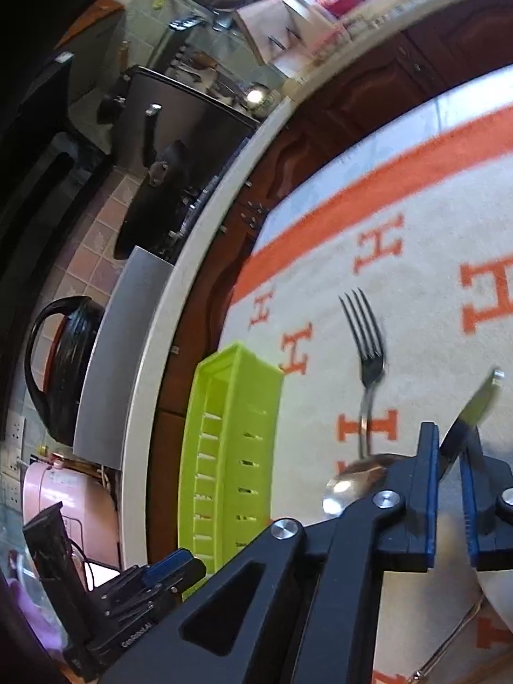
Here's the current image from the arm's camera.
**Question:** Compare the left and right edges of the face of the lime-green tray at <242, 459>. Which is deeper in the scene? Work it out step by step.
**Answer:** Normal (right, down, forward): [0.56, -0.16, -0.81]
Result: Right.

